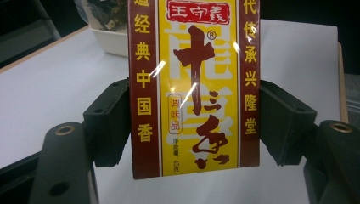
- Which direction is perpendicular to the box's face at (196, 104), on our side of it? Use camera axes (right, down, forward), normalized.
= x=0.10, y=-0.08, z=-0.99
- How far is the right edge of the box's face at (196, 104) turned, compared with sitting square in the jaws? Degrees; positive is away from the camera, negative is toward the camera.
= 6
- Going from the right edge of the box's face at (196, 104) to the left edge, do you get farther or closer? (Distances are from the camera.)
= Closer.
